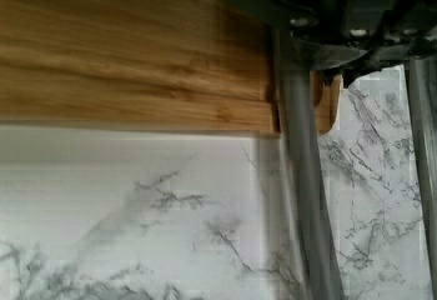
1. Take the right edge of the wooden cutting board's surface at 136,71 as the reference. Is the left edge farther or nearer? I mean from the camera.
Nearer.
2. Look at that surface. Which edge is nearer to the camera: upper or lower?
Lower.
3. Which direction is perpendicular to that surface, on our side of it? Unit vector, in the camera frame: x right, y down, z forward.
x=0.56, y=-0.09, z=-0.83
